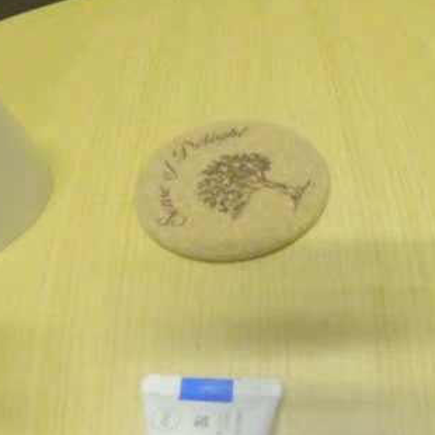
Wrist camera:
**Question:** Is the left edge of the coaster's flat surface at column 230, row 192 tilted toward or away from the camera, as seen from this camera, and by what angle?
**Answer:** Away by 10°.

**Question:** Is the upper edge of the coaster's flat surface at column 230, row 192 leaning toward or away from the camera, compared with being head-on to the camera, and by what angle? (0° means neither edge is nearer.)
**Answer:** Away by 40°.

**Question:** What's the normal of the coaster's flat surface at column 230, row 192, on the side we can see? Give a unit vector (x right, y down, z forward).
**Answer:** x=-0.15, y=-0.59, z=-0.79

